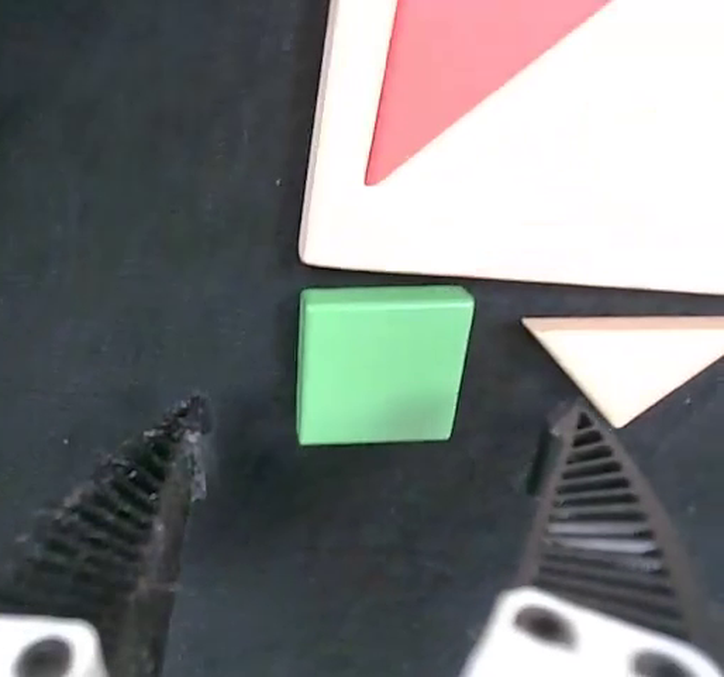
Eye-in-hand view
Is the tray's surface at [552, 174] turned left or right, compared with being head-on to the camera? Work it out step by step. Normal (right, down, forward): x=0.23, y=0.43, z=-0.87
Result: right
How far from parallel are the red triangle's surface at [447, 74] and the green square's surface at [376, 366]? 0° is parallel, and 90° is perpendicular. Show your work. Normal (right, down, forward): x=0.24, y=0.49, z=-0.84
Other normal: x=0.21, y=0.48, z=-0.85
Result: 2°
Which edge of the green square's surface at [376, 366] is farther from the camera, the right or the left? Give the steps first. Normal (right, down, forward): x=0.21, y=0.48, z=-0.85
Result: the right edge
